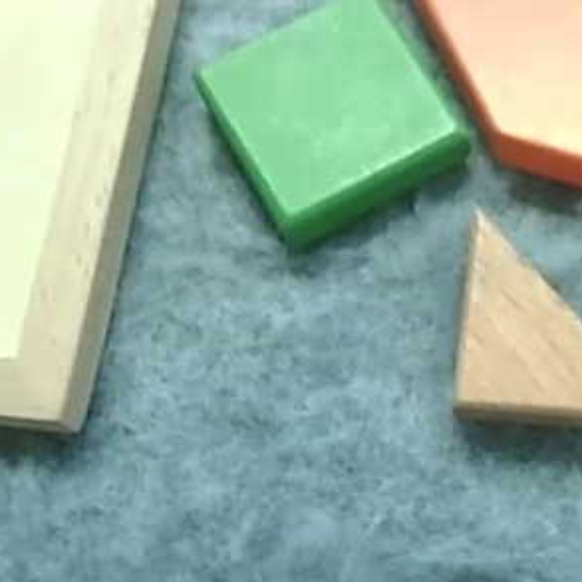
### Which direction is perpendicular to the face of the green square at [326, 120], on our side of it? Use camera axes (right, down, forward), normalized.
(-0.19, -0.40, -0.90)

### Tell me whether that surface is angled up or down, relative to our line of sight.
Up

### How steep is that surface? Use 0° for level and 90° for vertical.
1°

